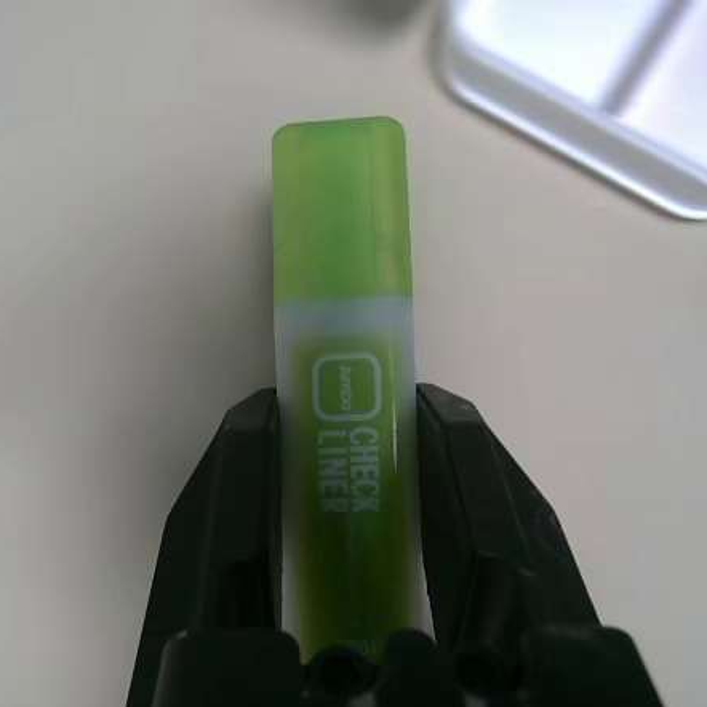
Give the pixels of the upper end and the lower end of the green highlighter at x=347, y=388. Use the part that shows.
x=343, y=119 and x=351, y=659
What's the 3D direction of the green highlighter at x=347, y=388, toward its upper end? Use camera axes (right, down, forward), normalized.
[-0.02, -0.99, 0.15]
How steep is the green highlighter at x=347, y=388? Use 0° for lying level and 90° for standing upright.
1 degree
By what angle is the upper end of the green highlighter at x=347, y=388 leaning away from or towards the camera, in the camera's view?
away by 7 degrees
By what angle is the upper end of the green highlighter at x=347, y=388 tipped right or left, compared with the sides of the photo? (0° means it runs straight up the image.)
left by 1 degree
